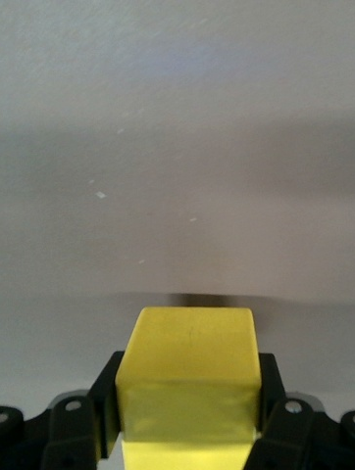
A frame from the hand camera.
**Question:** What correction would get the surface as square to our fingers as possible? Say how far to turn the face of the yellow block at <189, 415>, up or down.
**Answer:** Turn it 11 degrees up

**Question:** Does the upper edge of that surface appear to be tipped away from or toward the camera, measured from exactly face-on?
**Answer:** Toward

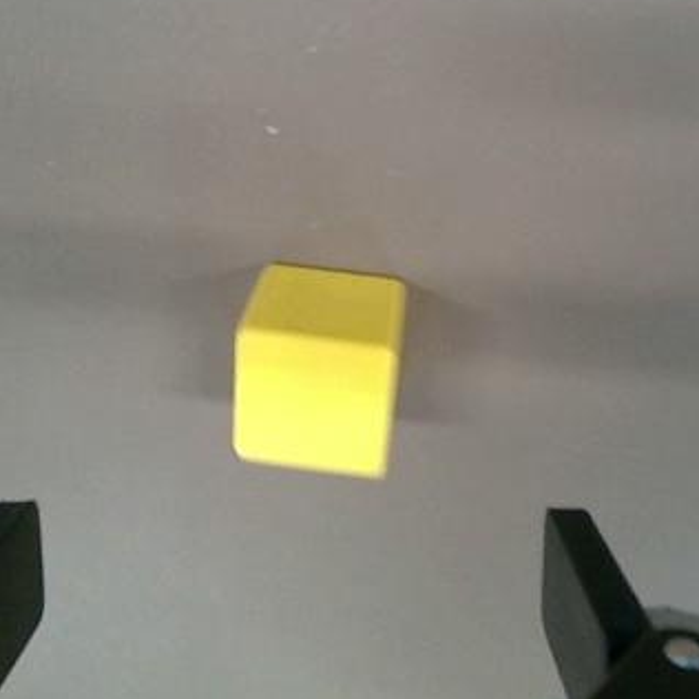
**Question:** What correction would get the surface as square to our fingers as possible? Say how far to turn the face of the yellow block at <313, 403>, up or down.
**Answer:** Turn it 18 degrees up

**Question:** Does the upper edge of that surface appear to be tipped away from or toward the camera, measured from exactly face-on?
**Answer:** Toward

